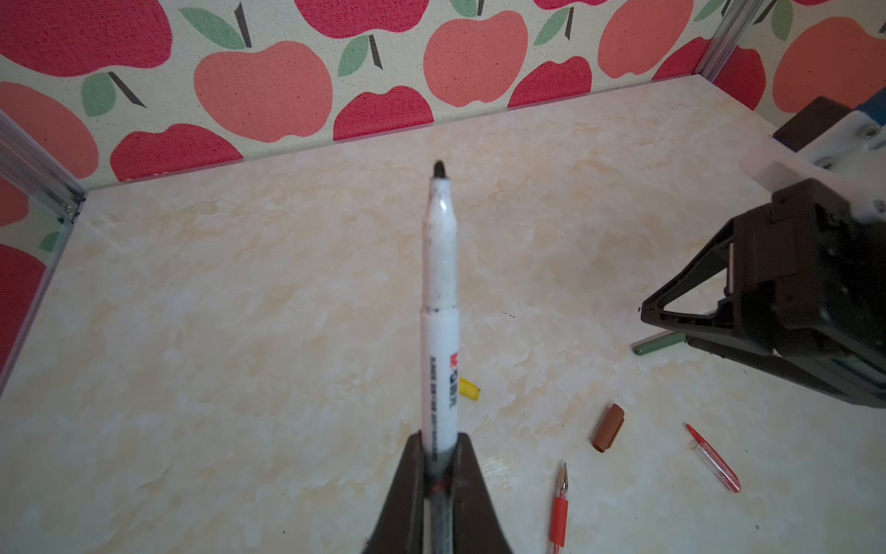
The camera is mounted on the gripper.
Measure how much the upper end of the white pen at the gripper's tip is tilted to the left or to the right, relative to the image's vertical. 0°.
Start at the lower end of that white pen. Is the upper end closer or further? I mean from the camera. Closer.
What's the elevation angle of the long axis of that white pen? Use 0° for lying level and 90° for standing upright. 43°.
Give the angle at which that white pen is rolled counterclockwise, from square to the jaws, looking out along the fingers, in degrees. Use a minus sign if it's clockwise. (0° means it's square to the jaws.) 0
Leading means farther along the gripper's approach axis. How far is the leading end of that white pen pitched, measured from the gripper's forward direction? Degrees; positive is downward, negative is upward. -72
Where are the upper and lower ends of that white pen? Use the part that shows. (441, 160) and (438, 553)
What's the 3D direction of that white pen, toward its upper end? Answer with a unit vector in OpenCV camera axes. (0.01, -0.99, -0.16)
